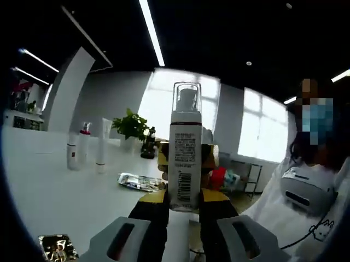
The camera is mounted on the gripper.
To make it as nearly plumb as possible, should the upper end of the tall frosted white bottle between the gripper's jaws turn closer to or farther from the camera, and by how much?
turn it closer to the camera by 4 deg

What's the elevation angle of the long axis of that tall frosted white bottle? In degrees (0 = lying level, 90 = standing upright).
79 deg

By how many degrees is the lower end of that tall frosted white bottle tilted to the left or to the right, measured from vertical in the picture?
left by 2 deg

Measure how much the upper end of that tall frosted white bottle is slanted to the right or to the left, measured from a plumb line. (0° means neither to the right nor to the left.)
left by 10 deg

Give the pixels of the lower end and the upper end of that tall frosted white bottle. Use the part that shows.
column 183, row 211 and column 187, row 82

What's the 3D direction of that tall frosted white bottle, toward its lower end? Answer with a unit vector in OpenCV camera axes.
x=-0.04, y=0.98, z=-0.17

